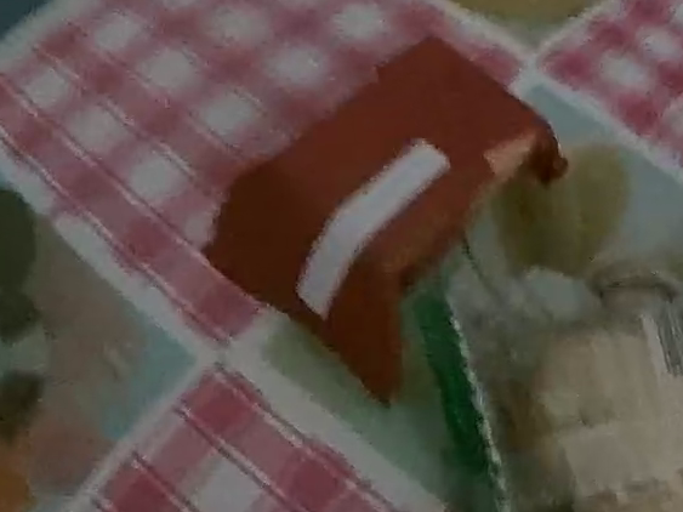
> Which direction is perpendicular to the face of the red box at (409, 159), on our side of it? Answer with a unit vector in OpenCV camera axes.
[0.09, -0.50, -0.86]
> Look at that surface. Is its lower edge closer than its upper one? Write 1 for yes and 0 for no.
1
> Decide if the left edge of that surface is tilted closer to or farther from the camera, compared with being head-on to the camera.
Closer
